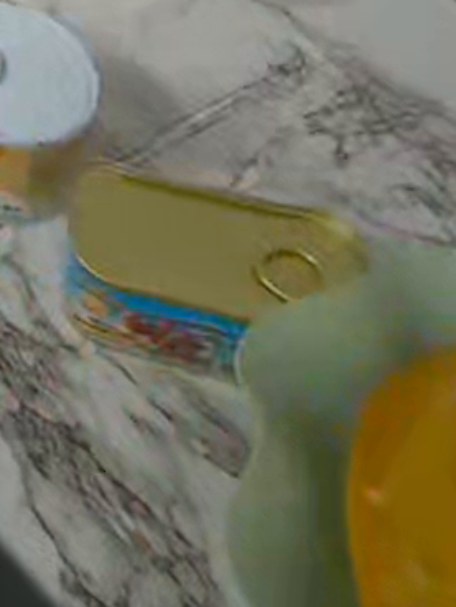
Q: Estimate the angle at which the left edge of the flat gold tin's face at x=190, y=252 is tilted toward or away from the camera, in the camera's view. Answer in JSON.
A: {"direction": "toward", "degrees": 10}
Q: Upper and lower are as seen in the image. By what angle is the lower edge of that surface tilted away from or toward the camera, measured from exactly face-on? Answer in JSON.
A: {"direction": "toward", "degrees": 25}
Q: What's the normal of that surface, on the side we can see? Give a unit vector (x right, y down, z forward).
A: x=0.18, y=-0.39, z=-0.90
